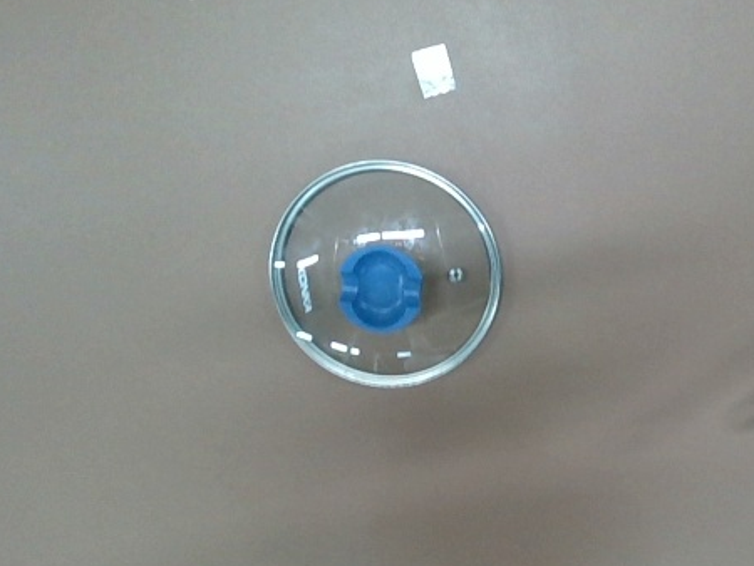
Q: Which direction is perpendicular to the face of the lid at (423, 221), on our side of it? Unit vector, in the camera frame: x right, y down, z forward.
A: x=-0.13, y=0.19, z=-0.97
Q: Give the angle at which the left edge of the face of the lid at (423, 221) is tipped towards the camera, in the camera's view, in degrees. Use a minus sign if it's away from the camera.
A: -4
